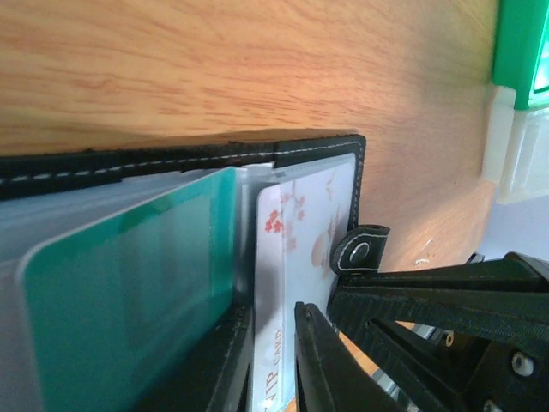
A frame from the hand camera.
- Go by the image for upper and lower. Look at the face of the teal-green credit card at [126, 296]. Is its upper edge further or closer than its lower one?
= closer
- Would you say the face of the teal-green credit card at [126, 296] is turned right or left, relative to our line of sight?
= right
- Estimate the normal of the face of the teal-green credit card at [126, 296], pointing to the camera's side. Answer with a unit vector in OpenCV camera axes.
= [0.85, 0.14, -0.52]
